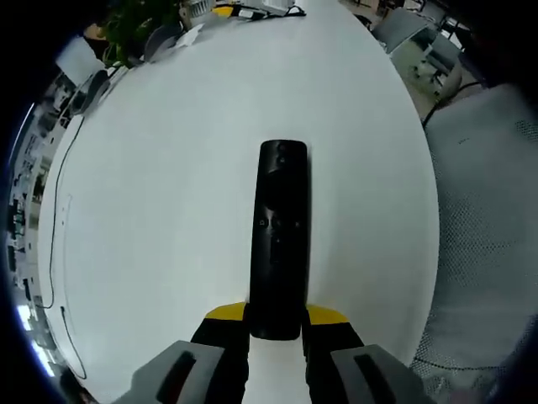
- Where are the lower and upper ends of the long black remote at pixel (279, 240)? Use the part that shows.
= (275, 340) and (283, 140)
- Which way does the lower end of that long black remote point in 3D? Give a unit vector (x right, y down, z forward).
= (-0.05, 0.97, -0.25)
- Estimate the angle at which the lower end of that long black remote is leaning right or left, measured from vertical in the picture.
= 2 deg left.
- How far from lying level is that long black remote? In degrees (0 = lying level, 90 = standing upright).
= 0 deg.
